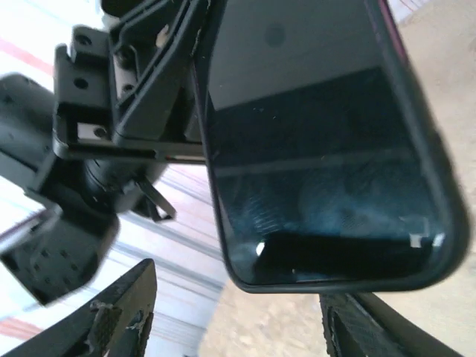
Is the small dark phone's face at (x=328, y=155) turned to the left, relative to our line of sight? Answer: yes
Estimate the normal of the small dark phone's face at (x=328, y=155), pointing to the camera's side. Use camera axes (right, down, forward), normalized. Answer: [-0.77, -0.04, -0.64]
